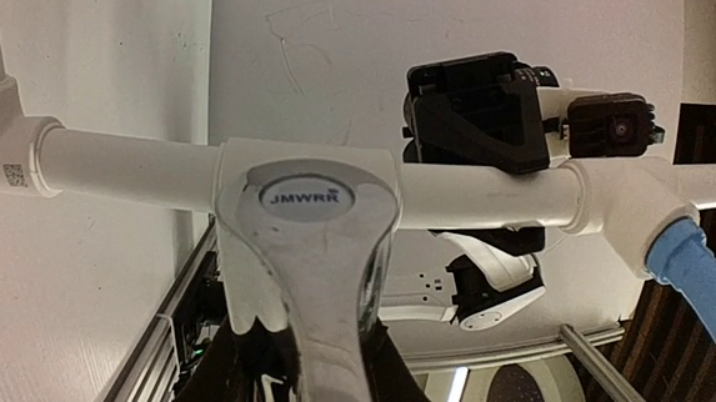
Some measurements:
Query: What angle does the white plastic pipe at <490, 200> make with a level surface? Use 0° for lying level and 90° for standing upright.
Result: 86 degrees
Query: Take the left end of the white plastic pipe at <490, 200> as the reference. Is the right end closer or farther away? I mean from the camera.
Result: farther away
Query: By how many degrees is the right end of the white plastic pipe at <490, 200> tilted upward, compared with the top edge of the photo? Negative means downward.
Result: -1
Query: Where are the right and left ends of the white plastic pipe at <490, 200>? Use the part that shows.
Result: <581, 199> and <398, 197>
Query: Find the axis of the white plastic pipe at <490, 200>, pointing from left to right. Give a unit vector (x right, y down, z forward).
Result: x=0.98, y=0.07, z=0.17
